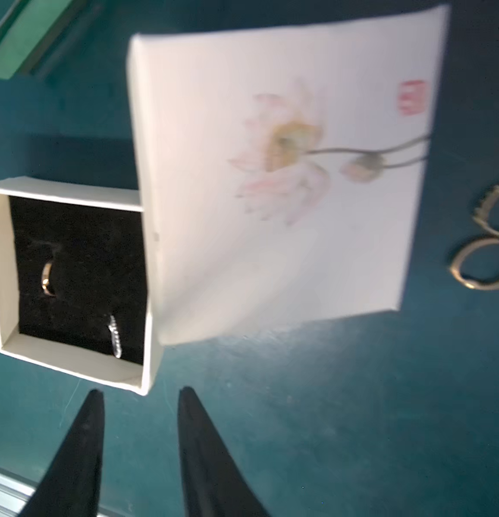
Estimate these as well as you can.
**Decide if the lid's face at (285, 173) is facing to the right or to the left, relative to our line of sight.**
right

